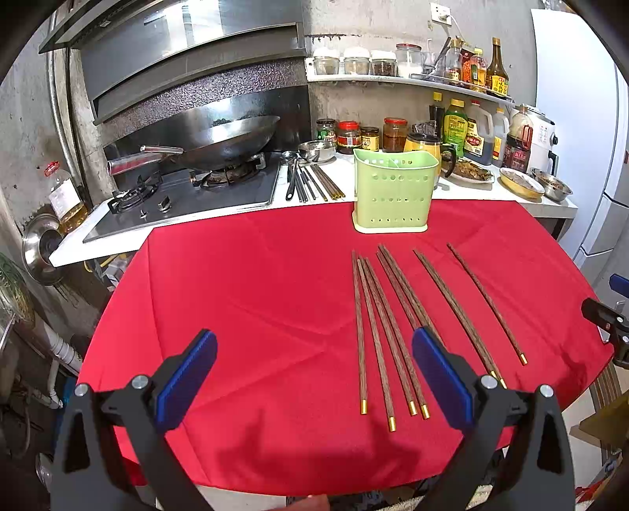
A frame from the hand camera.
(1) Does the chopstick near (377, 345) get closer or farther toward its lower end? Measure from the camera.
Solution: Closer
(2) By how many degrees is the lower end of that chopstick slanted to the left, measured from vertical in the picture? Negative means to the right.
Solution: -11
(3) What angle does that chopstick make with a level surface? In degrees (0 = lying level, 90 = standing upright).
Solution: 0°
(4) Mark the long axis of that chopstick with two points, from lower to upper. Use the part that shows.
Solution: (392, 431) and (358, 259)
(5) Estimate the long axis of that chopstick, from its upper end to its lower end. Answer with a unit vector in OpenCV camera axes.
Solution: [0.04, 0.66, -0.75]
